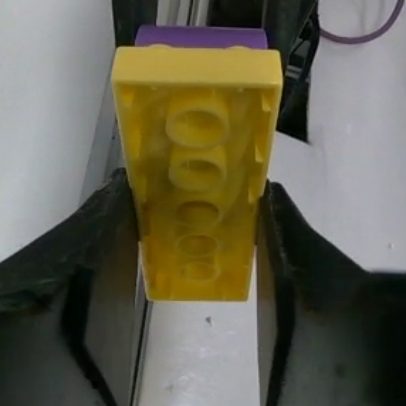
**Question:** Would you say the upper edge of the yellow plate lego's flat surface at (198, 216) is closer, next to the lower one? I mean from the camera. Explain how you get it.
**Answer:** Normal (right, down, forward): [-0.03, 0.77, -0.64]
Result: yes

